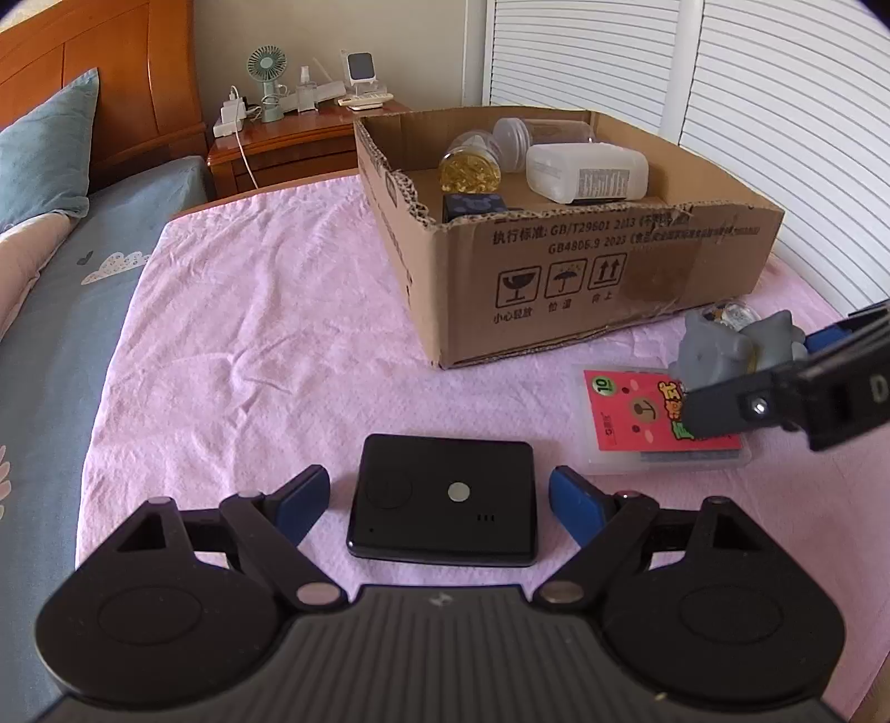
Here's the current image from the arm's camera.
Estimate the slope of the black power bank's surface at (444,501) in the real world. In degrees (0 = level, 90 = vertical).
2°.
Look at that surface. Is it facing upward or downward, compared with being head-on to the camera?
Up.
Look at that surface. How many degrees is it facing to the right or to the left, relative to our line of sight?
0°.
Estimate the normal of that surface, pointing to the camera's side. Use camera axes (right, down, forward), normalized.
[0.00, -0.70, -0.72]
